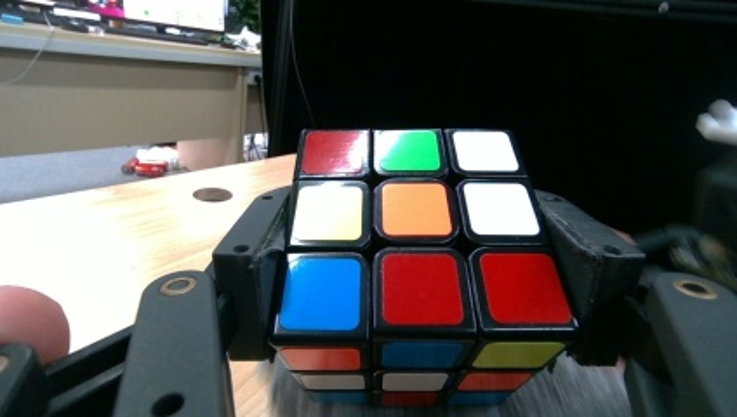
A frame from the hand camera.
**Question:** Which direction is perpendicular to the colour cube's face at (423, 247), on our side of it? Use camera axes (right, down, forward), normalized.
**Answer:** x=-0.02, y=-0.60, z=-0.80

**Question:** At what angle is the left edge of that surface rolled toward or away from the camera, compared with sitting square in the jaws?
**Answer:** Away by 1°

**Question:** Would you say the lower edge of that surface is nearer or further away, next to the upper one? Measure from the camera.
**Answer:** Nearer

